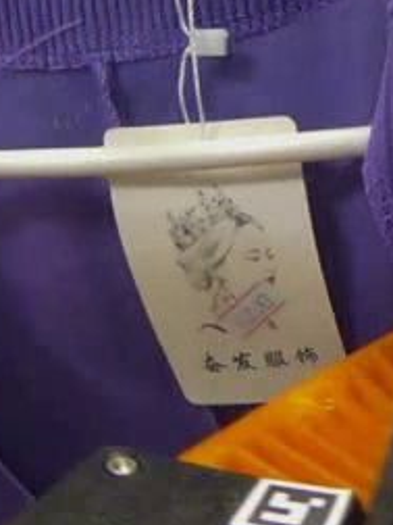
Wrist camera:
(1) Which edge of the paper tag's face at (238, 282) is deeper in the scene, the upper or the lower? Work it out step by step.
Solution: Normal (right, down, forward): [-0.18, 0.38, -0.91]
Result: The lower edge.
